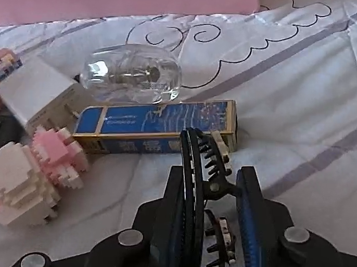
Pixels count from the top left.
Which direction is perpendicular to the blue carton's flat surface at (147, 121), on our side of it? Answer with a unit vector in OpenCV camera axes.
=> [-0.18, -0.56, -0.81]
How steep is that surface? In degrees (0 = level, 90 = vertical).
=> 3 degrees
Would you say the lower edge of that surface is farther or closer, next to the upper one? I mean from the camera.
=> closer
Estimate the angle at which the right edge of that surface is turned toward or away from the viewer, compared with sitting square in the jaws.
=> toward the viewer by 6 degrees
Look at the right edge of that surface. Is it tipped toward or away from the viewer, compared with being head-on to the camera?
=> toward the viewer
